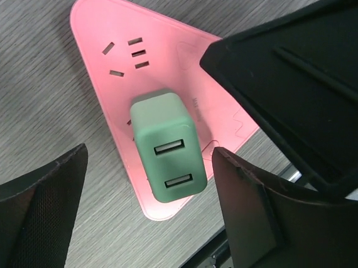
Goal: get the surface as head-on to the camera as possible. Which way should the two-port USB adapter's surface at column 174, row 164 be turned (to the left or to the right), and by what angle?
Turn it 11 degrees to the left.
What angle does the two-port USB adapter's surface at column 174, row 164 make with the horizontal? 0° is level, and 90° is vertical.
14 degrees.
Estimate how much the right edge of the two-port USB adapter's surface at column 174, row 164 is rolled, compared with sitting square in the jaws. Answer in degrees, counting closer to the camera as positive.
-5
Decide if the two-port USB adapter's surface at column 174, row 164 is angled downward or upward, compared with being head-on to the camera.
Downward.
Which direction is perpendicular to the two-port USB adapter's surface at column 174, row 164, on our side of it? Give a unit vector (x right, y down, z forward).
[0.18, 0.41, -0.89]
